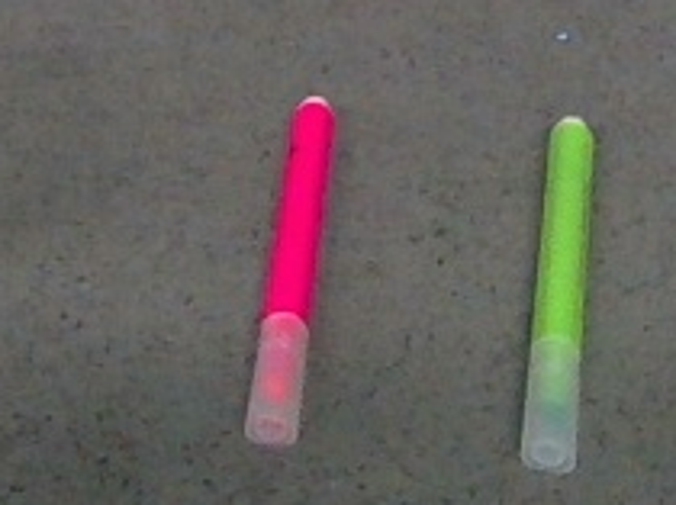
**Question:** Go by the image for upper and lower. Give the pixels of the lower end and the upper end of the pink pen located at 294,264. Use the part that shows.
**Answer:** 270,446 and 316,97

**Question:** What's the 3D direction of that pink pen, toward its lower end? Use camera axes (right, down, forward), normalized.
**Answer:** [-0.09, 0.81, -0.58]

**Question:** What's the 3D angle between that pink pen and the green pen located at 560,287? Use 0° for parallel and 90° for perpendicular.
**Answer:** 7 deg.

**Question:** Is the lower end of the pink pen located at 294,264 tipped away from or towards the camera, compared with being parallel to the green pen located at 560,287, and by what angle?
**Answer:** Away by 1 deg.

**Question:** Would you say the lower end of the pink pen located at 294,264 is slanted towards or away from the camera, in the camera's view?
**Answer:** Towards.

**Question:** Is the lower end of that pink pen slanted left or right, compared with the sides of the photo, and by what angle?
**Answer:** Left by 8 deg.

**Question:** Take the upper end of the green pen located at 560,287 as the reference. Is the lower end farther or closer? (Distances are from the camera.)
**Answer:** Closer.

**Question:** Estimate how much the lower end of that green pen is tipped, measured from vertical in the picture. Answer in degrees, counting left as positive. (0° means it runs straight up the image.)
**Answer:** 5

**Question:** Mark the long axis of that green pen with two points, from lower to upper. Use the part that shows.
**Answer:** 545,471 and 574,116

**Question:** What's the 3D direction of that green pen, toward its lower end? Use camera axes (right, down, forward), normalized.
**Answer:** [-0.21, 0.78, -0.59]

